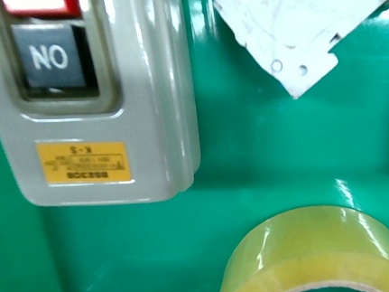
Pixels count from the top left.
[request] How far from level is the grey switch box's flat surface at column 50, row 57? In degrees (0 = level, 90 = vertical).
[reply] 1°
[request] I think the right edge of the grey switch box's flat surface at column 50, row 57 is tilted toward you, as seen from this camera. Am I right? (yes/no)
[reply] yes
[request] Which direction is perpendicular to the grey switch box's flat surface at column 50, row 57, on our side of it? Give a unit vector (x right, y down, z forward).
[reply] (-0.23, 0.20, -0.95)
